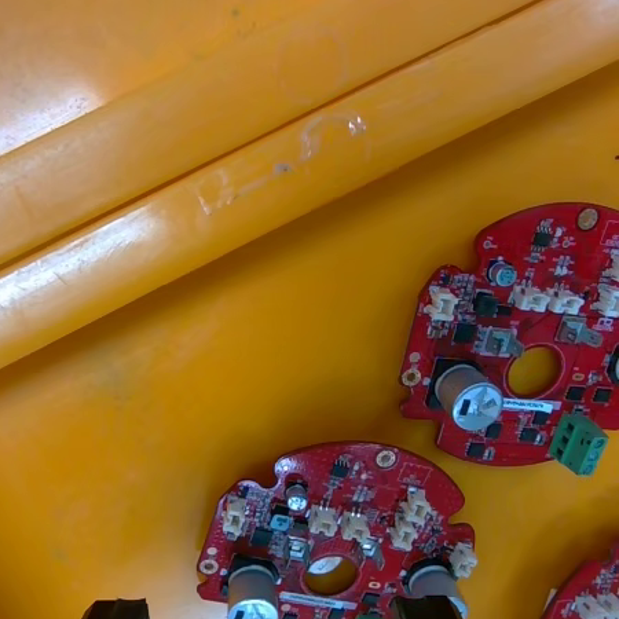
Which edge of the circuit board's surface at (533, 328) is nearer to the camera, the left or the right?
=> Left
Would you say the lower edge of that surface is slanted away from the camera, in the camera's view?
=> Yes
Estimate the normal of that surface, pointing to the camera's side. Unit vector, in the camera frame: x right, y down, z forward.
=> [0.18, 0.32, -0.93]
